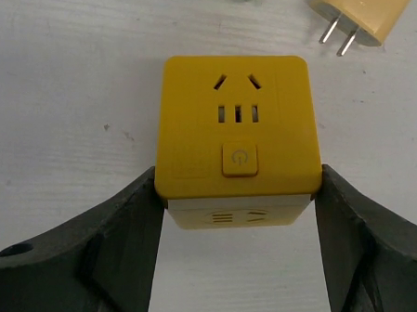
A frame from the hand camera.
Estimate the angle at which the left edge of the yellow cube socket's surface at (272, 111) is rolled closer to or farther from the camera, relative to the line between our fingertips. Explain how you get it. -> Normal (right, down, forward): (-0.03, -0.30, -0.95)
Line between the fingertips: (0.99, 0.01, -0.13)
Result: 5° closer to the camera.
